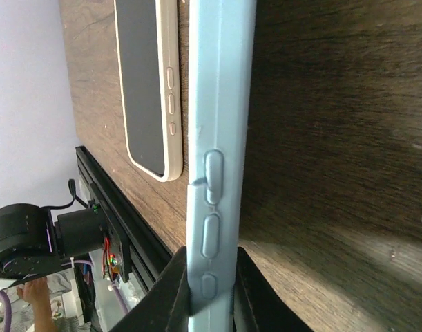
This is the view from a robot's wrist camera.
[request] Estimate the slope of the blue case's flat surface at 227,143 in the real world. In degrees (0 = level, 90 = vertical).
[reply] 58°
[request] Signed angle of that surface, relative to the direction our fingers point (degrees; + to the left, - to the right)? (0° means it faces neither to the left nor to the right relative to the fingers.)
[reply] -2
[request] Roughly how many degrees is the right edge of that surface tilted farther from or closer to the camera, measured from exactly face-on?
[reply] 5° farther
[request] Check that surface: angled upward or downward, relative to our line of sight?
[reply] Down
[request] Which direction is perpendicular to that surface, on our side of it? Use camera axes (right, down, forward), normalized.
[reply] [0.03, 0.27, -0.96]
